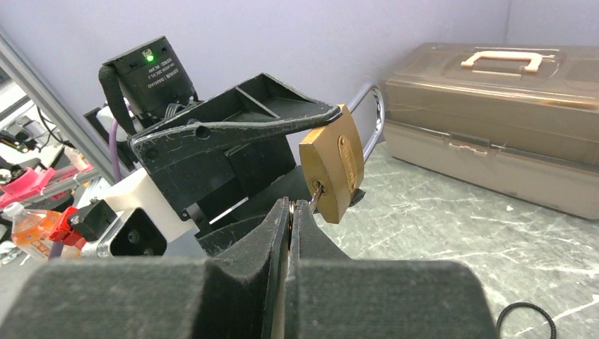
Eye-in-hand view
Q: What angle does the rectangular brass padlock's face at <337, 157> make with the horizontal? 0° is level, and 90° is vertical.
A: 79°
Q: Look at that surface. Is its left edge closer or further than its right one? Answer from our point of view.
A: Closer
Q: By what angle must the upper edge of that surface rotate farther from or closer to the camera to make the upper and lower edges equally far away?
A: Turn it 6° closer to the camera
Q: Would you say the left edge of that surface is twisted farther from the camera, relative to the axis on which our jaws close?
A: No
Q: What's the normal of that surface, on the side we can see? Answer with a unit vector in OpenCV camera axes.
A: (0.76, -0.03, -0.65)
